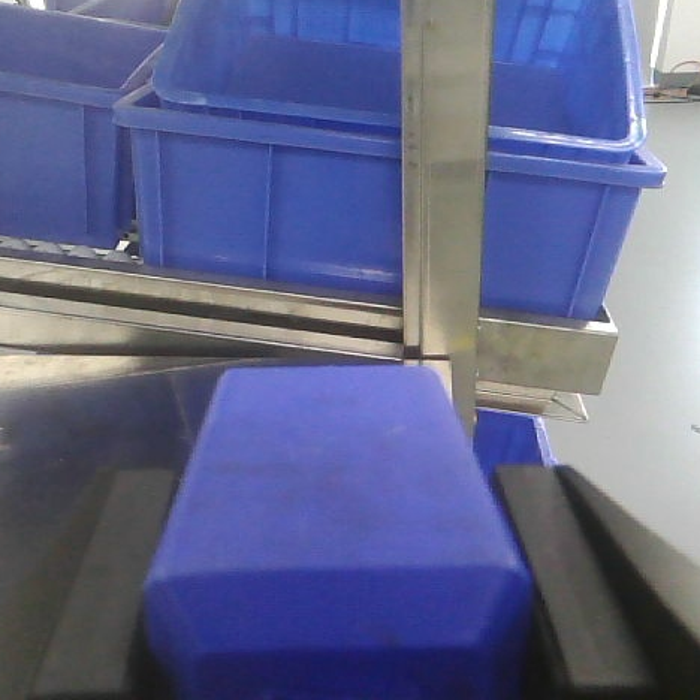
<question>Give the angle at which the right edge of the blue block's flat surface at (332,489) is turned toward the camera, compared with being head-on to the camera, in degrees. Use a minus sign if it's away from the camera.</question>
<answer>3</answer>
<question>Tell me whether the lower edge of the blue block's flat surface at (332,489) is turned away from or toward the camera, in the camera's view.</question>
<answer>toward</answer>
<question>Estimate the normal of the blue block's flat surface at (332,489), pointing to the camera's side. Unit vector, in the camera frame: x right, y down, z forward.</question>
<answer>(-0.02, -0.91, -0.41)</answer>
